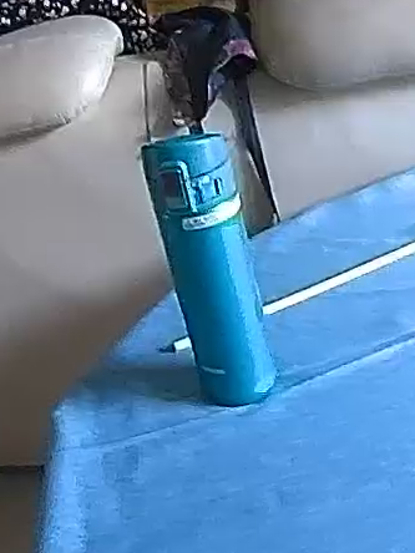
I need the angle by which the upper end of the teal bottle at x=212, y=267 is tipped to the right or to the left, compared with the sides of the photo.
13 degrees to the left
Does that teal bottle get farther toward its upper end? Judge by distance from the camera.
No
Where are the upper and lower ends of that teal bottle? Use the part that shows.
x=180, y=129 and x=245, y=404
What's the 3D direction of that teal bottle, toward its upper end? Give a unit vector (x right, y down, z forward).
x=-0.20, y=-0.85, z=-0.49
